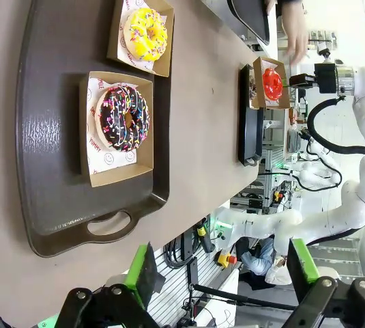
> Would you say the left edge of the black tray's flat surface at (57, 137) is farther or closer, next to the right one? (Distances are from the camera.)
closer
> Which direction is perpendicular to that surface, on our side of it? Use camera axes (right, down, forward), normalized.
[0.85, 0.08, -0.53]
